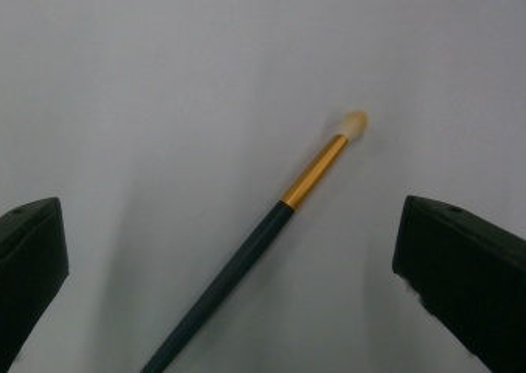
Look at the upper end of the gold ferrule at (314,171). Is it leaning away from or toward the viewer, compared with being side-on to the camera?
away from the viewer

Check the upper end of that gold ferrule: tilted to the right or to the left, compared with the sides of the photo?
to the right

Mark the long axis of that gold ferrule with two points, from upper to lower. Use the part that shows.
(344,136) and (287,204)

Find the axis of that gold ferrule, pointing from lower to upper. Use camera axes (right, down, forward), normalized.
x=0.62, y=-0.74, z=0.26

